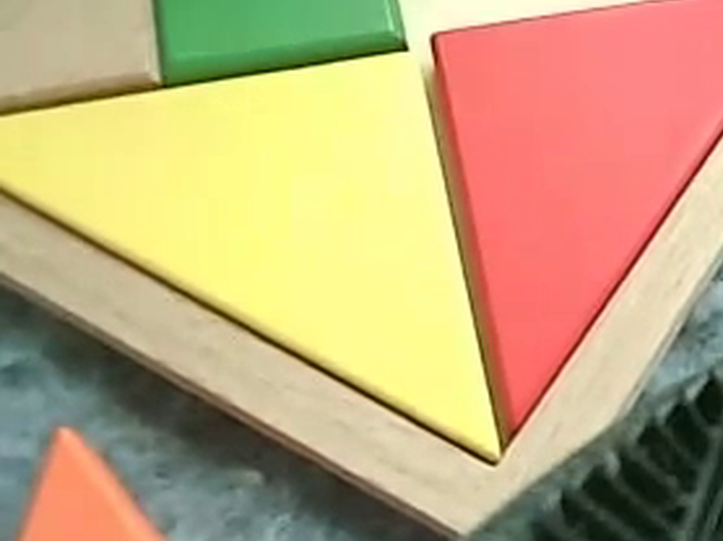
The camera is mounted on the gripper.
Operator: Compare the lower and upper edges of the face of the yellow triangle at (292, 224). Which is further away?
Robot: upper
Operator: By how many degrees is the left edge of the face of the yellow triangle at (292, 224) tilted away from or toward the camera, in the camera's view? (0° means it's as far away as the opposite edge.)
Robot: 13 degrees away
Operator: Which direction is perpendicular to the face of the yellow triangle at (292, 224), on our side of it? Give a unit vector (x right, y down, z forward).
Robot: [-0.16, -0.42, -0.89]
